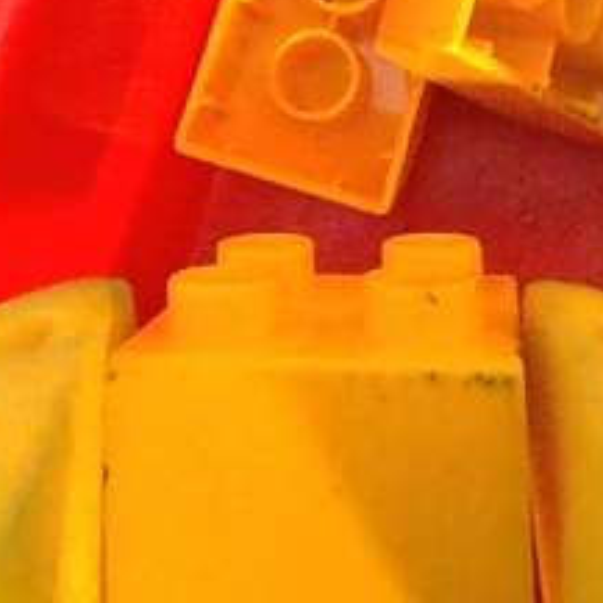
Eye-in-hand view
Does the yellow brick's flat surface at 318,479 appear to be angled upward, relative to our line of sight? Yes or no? no
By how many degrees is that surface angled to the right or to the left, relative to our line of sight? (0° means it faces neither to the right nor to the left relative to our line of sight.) 5° left
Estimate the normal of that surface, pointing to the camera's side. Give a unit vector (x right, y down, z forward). (-0.10, 0.24, -0.97)
